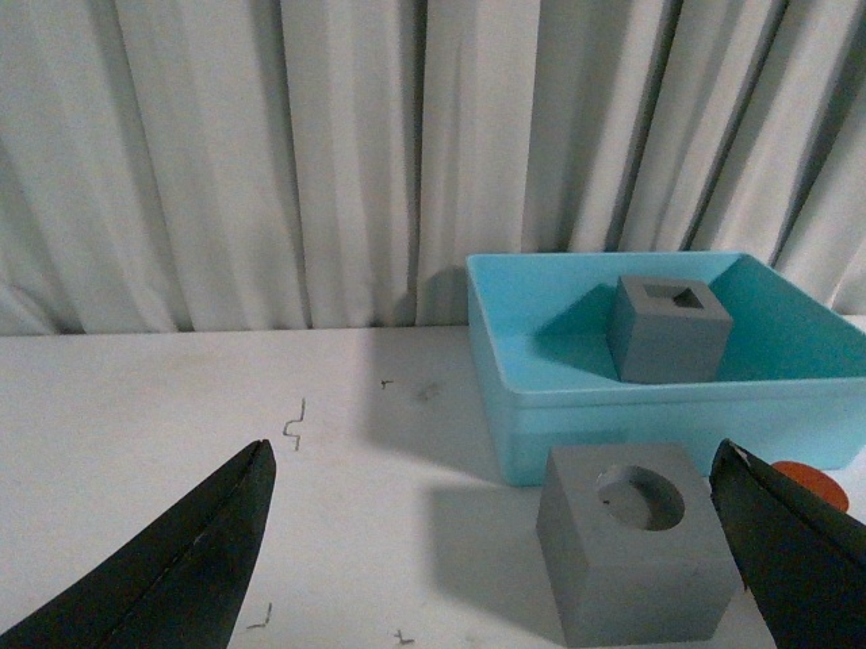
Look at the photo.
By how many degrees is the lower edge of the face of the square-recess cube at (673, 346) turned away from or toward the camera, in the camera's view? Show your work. Normal (right, down, forward): [-0.17, 0.52, -0.84]
Result: 34 degrees away.
